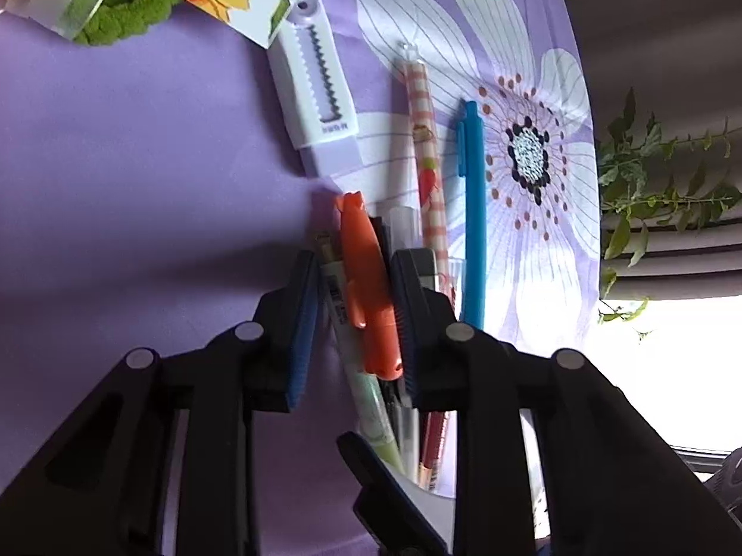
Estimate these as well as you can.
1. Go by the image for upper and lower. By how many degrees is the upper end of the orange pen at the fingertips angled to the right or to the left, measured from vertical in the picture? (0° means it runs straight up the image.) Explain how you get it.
Ends: upper x=348, y=192; lower x=389, y=381
Result: Left by 12 degrees.
